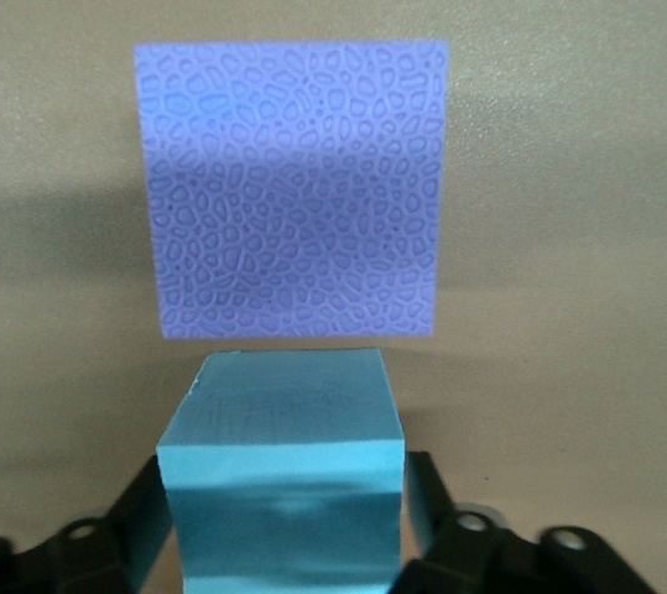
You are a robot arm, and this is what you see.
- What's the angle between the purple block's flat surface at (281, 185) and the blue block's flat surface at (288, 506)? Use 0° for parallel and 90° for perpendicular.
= 3°
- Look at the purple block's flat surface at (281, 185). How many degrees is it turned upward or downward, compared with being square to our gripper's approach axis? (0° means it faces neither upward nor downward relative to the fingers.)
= Down by 12°
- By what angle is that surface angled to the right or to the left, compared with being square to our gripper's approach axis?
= 0°
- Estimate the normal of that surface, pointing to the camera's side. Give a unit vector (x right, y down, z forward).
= x=0.03, y=0.32, z=-0.95
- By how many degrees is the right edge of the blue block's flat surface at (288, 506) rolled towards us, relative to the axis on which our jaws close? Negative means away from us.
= 1
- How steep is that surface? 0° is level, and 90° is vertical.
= 1°
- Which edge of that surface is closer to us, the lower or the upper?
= Upper
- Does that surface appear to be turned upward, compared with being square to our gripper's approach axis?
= No
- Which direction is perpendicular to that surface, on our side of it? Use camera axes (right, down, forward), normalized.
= x=0.01, y=0.27, z=-0.96
